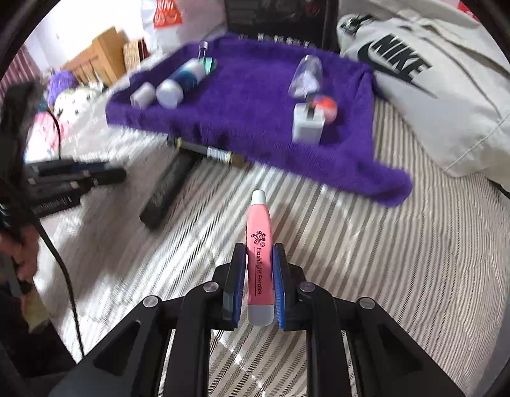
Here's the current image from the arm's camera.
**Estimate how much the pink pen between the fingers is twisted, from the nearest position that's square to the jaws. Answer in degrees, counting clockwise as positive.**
-3

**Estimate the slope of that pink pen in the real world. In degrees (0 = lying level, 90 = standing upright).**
0°

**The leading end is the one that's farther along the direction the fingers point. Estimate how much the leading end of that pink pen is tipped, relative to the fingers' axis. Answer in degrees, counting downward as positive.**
-49

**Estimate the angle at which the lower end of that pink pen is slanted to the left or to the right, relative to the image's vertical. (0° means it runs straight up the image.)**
right by 2°

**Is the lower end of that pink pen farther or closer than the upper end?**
closer

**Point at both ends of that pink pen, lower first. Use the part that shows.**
(262, 325) and (257, 189)

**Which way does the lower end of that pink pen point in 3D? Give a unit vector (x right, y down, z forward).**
(0.03, 0.89, -0.45)

